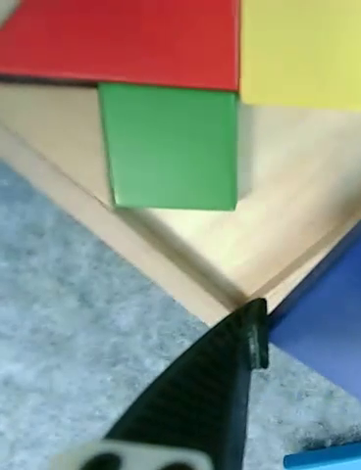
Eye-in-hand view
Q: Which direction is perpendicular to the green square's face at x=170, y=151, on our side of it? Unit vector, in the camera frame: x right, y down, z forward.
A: (-0.17, 0.42, -0.89)
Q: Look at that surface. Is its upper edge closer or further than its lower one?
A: Closer.
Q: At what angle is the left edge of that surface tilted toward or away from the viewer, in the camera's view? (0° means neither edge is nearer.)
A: Away by 11°.
